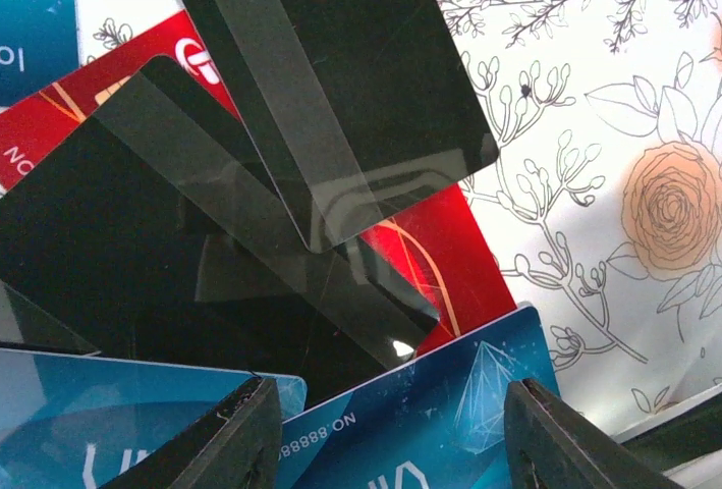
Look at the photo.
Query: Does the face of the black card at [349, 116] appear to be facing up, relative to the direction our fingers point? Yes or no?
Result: yes
